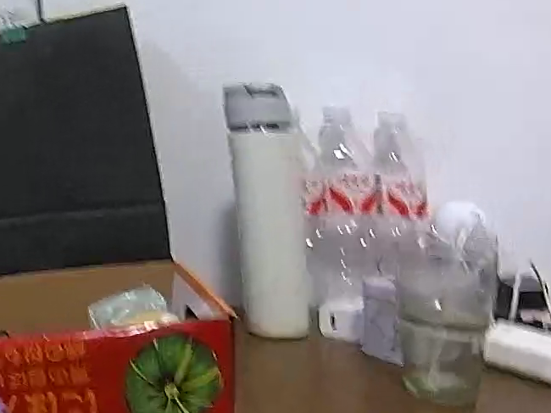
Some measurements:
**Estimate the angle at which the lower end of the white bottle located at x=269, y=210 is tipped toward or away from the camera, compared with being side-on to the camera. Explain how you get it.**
Ends: lower x=275, y=339; upper x=253, y=83
Axis, upper to lower (right, down, forward): [0.04, 1.00, 0.04]
Result: away by 2°

